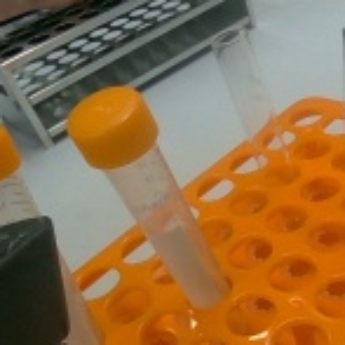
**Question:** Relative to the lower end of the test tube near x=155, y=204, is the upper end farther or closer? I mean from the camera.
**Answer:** Closer.

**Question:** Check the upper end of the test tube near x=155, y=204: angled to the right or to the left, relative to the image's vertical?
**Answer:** Left.

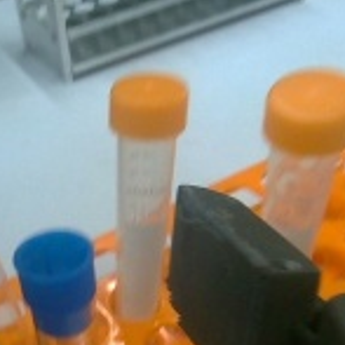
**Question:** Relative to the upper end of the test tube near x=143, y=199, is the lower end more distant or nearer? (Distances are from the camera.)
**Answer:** More distant.

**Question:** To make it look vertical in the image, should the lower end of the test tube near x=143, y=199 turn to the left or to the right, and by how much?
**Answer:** Turn it 3 degrees right.

